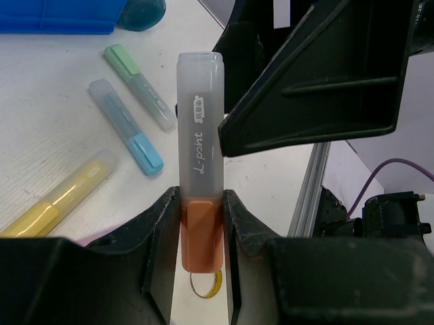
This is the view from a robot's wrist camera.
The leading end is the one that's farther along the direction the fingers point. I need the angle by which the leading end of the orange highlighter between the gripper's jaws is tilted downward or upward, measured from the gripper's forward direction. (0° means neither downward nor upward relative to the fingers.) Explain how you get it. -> Ends: upper x=199, y=52; lower x=201, y=295
Axis, lower to upper (right, down, forward): (-0.01, -1.00, -0.06)
Fingers: (0.00, -0.77, 0.64)
Result: 43 deg upward.
